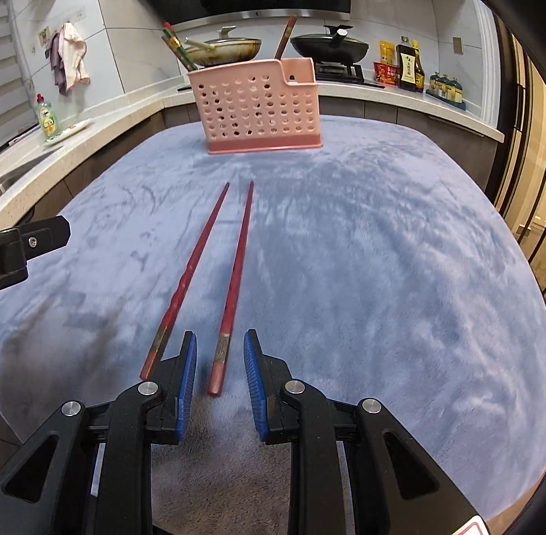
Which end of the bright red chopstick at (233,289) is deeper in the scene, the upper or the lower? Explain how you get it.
Ends: lower (213,395); upper (252,182)
Axis, upper to lower (right, down, forward): x=-0.03, y=0.71, z=-0.71
Result: the upper end
